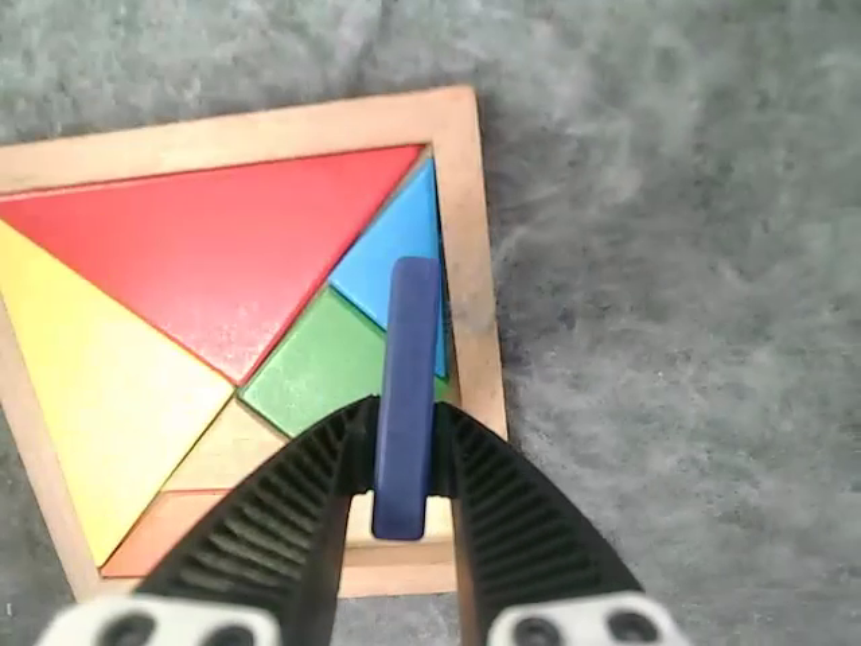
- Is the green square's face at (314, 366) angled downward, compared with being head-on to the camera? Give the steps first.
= Normal (right, down, forward): [-0.06, 0.30, -0.95]
Result: Yes.
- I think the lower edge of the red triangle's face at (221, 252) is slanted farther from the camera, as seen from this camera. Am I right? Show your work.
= Normal (right, down, forward): [-0.06, 0.32, -0.95]
Result: Yes.
